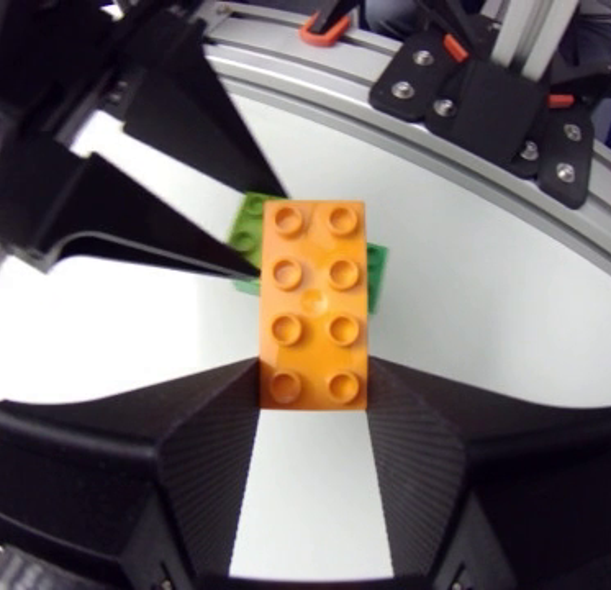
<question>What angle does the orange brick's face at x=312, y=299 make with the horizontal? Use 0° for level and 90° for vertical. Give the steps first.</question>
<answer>Normal (right, down, forward): [-0.06, -0.20, -0.98]
Up: [-0.09, -0.23, -0.97]
Result: 3°.</answer>
